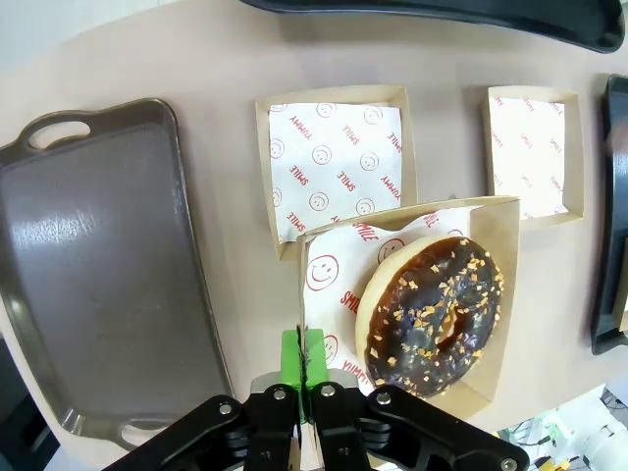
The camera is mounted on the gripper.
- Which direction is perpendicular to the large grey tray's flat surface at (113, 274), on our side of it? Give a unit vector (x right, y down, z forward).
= x=0.05, y=0.23, z=-0.97
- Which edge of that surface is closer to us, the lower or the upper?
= Upper.
